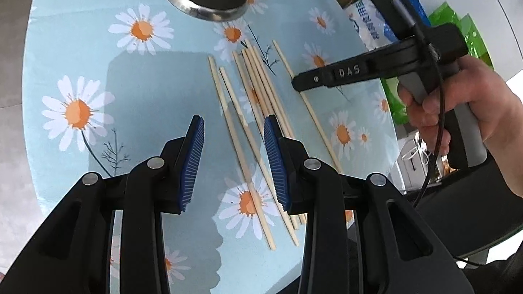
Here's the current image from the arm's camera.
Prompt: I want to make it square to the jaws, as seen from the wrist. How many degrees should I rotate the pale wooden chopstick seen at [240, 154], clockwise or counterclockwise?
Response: Turn it 22° clockwise

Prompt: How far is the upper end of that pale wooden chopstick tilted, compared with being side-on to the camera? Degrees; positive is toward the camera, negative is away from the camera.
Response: 0

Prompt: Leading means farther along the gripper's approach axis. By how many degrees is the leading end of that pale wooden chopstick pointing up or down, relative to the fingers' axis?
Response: 51° up

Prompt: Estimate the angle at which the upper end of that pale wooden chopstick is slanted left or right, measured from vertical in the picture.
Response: 18° left

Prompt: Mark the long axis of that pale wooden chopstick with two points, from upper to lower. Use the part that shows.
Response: [209, 56] and [274, 249]

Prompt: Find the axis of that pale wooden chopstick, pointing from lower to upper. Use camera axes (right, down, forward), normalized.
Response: (-0.33, -0.95, 0.00)

